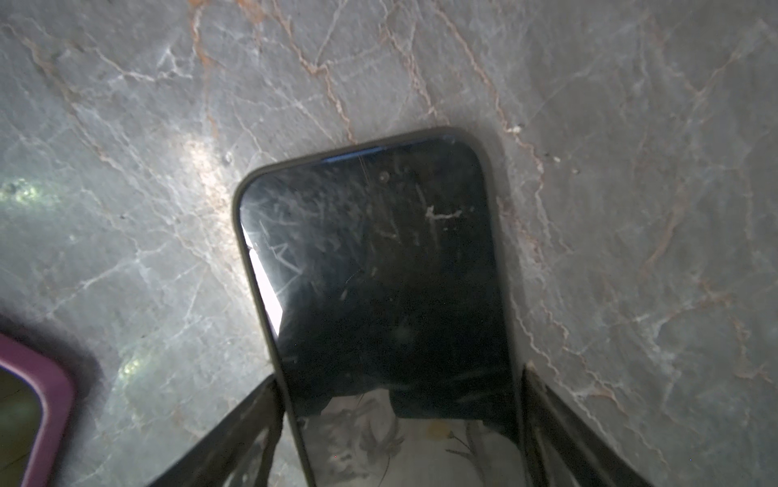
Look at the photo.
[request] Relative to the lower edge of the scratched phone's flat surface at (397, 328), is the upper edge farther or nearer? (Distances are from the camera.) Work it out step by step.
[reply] Normal (right, down, forward): [-0.05, 0.21, -0.98]
Result: nearer
